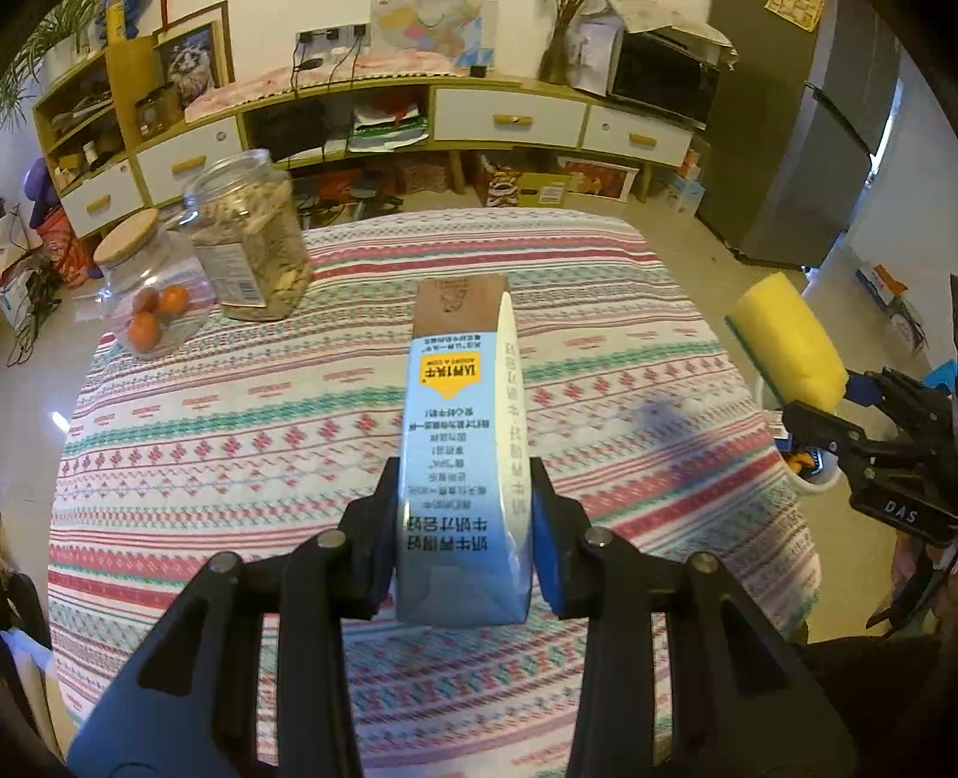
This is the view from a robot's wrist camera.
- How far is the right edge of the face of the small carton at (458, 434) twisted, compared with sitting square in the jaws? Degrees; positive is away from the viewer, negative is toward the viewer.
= -7
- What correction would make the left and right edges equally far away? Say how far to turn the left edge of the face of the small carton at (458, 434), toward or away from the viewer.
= Turn it toward the viewer by 7 degrees
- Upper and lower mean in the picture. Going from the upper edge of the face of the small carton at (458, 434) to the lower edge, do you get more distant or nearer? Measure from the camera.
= Nearer
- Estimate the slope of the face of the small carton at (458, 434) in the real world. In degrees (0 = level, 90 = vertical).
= 13 degrees
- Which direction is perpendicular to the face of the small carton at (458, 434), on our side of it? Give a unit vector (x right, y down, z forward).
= (-0.07, -0.44, -0.90)
